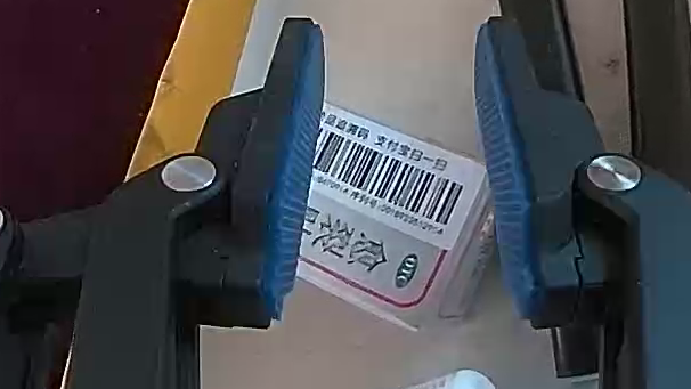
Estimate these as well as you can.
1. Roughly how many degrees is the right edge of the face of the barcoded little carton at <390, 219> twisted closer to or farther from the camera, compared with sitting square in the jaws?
20° closer
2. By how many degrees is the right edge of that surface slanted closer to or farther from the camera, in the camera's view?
20° closer
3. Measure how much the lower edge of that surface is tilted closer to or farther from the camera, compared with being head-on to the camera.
5° closer
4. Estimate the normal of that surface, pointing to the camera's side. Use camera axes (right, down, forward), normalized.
(-0.39, -0.13, -0.91)
